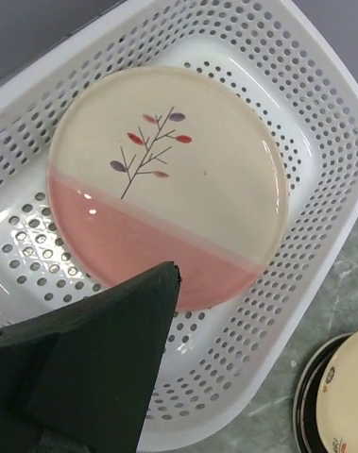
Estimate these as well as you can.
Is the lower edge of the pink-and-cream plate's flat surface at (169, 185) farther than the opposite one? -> No.
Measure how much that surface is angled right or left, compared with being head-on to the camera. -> 19° right.
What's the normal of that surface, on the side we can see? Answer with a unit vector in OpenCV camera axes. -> (0.35, -0.07, -0.93)
